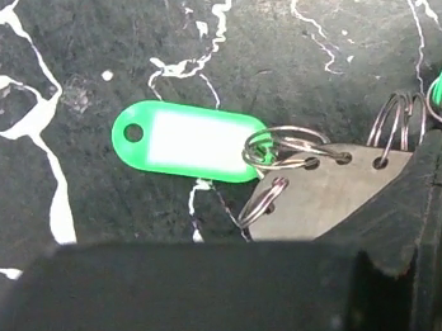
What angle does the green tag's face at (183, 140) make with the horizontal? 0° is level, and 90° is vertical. 5°
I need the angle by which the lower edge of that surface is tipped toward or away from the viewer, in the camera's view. 3° away
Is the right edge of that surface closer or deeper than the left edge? Closer
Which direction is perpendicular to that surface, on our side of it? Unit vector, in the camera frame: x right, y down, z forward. x=-0.12, y=0.09, z=-0.99
